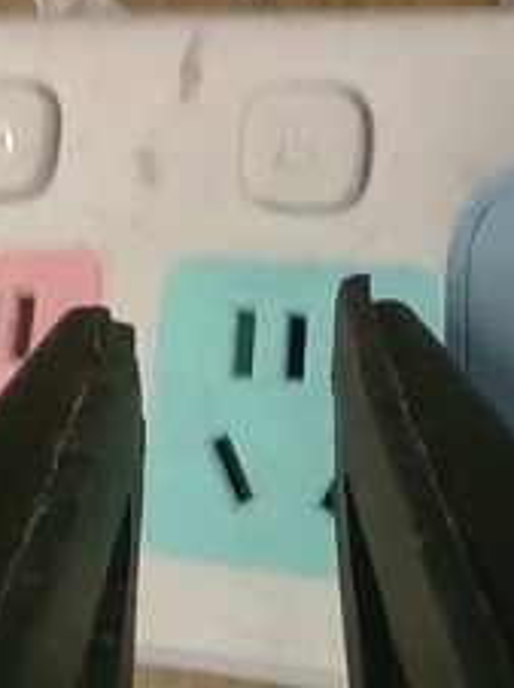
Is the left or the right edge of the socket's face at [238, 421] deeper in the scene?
The left edge
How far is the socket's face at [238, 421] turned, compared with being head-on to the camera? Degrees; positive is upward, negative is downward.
0
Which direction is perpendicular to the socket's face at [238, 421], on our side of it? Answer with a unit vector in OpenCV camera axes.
(-0.25, -0.05, -0.97)
